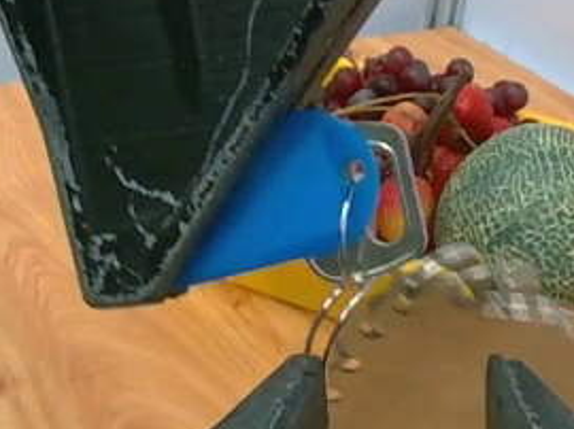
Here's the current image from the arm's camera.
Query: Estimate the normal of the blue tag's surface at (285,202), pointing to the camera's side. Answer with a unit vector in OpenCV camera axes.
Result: (-0.18, 0.18, -0.97)
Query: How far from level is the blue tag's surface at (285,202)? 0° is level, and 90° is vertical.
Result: 70 degrees.
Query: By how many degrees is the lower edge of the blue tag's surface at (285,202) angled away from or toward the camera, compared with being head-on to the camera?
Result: Away from the camera by 10 degrees.
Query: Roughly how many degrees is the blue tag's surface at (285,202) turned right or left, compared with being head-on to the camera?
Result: Left by 11 degrees.
